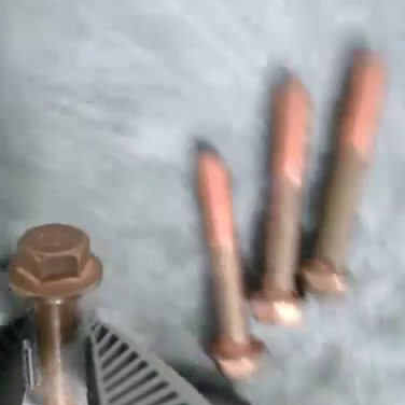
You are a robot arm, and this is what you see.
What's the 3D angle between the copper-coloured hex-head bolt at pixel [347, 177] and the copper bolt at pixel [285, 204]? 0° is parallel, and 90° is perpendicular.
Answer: 7 deg
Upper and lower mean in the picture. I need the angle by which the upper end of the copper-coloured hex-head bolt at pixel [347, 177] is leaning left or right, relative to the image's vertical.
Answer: right by 12 deg
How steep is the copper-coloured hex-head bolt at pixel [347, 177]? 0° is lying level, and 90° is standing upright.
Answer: 5 deg
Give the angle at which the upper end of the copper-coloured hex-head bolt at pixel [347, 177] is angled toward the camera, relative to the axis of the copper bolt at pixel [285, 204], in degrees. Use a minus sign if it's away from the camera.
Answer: -3
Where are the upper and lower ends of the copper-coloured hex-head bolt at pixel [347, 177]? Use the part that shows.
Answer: [374, 50] and [321, 293]
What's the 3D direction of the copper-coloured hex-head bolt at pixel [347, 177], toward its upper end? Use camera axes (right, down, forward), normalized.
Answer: (0.14, -0.99, -0.07)
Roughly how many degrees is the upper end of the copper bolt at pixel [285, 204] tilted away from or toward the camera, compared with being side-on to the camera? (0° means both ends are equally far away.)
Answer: toward by 6 deg
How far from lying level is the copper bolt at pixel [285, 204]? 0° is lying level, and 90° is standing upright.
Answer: 5 deg
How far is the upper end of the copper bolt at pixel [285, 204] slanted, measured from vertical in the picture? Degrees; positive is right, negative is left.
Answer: 5
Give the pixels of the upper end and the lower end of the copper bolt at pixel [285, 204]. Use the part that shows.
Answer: [296, 76] and [276, 323]
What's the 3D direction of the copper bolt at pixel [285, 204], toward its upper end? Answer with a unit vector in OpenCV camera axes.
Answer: (0.03, -0.99, -0.11)
